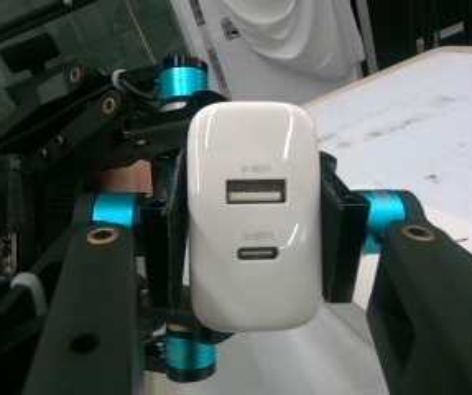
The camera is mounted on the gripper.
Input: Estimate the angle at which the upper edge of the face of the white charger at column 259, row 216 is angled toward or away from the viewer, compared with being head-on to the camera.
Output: Away from the viewer by 1 degree.
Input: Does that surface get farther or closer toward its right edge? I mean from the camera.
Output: Farther.
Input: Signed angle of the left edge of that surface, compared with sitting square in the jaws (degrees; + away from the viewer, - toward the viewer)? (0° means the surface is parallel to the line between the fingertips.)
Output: -7
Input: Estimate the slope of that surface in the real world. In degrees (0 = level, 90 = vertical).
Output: 64 degrees.
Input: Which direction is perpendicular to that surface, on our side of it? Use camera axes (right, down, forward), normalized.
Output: x=0.19, y=-0.06, z=-0.98
